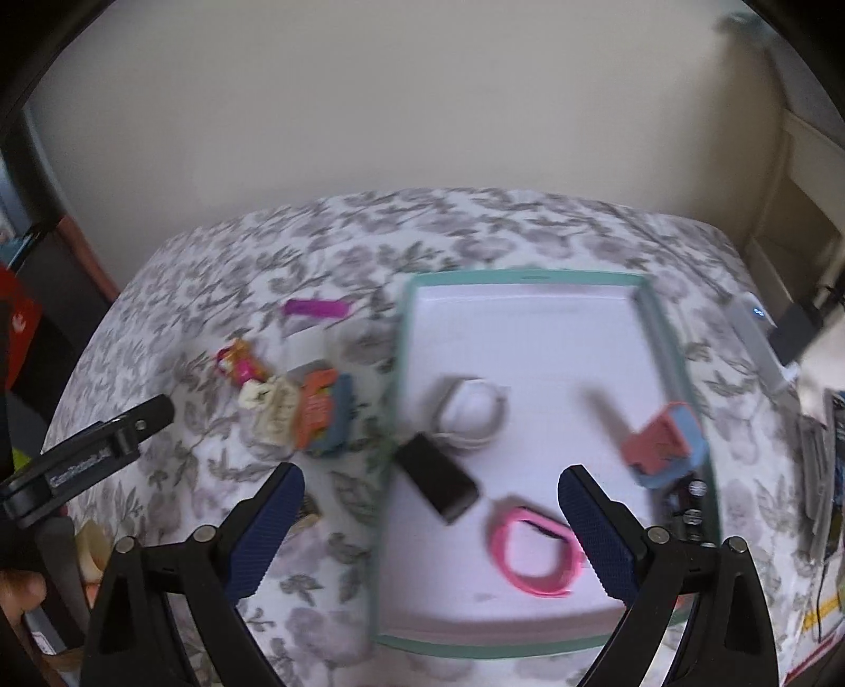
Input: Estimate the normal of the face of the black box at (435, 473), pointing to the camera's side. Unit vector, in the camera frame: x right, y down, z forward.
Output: [-0.24, -0.66, -0.71]
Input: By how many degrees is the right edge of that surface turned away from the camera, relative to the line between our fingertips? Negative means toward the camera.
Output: -13
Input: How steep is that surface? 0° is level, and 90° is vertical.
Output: 7 degrees
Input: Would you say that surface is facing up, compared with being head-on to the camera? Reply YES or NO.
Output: YES
